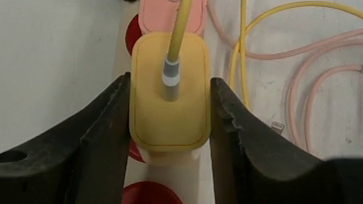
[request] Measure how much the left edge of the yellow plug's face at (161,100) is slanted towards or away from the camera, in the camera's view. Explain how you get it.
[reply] Normal (right, down, forward): x=-0.01, y=-0.21, z=-0.98
Result: Away by 3 deg.
